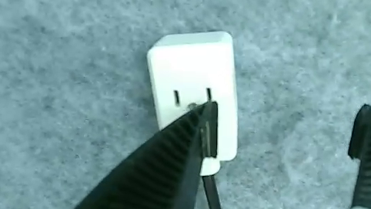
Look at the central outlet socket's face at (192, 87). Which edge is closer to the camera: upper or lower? Upper.
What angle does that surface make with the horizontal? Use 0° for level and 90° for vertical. 2°.
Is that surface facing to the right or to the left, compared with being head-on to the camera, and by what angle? 8° left.
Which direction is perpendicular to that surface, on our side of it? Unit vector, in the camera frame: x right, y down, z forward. [-0.14, 0.50, -0.85]
